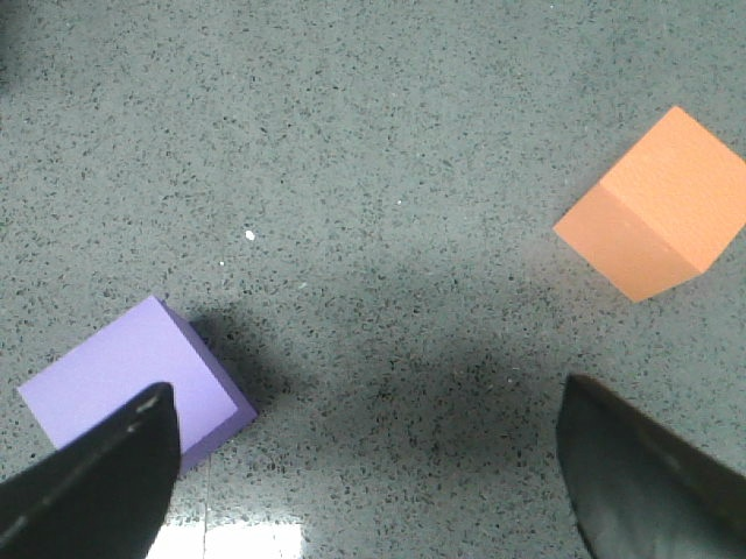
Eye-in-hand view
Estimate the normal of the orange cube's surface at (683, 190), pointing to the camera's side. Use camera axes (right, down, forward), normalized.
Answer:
[0.06, -0.25, -0.97]
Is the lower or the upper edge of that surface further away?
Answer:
upper
